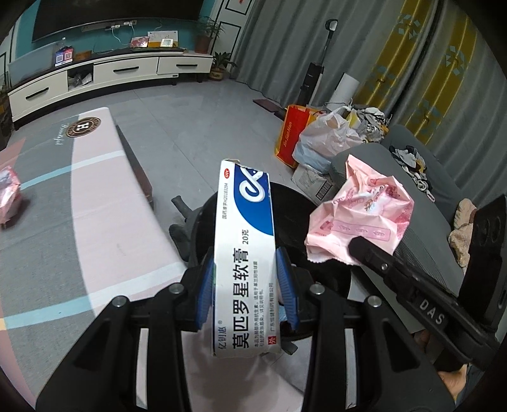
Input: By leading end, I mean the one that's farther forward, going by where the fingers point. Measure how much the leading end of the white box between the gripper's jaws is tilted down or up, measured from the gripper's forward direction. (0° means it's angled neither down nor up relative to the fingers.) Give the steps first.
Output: Ends: upper x=243, y=159; lower x=248, y=357
Axis, lower to upper (right, down, forward): x=-0.04, y=-0.86, z=0.51
Fingers: x=-0.05, y=-0.27, z=0.96
Result: 43° up
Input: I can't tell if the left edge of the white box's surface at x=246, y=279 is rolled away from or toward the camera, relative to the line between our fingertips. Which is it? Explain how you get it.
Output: Normal (right, down, forward): x=0.38, y=-0.48, z=-0.79
Line between the fingertips: x=1.00, y=0.01, z=0.05
Result: Toward
